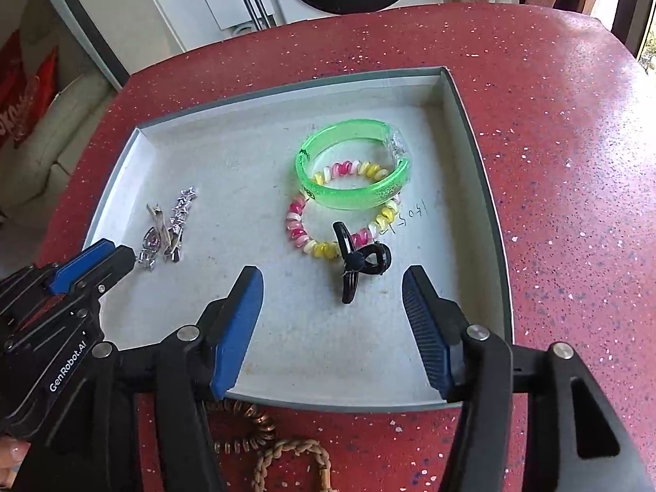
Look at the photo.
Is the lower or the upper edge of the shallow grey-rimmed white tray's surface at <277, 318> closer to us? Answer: The lower edge.
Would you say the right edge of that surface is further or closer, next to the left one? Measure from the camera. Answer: Closer.
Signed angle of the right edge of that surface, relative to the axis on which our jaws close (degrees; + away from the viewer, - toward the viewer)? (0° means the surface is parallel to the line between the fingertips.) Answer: -13
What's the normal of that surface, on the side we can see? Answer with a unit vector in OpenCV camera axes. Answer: (-0.24, -0.37, -0.90)
